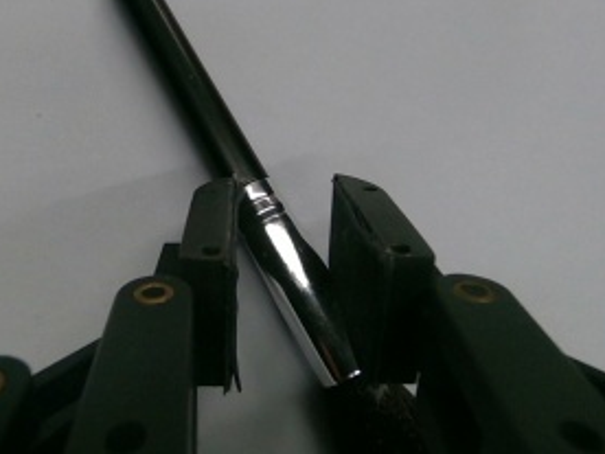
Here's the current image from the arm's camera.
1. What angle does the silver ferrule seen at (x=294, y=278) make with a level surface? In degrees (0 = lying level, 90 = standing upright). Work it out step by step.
Ends: upper (x=248, y=184); lower (x=343, y=381)
Axis, lower to upper (right, down, forward): [-0.44, -0.89, 0.12]
Up: [0.29, -0.29, -0.91]
Result: 1°.
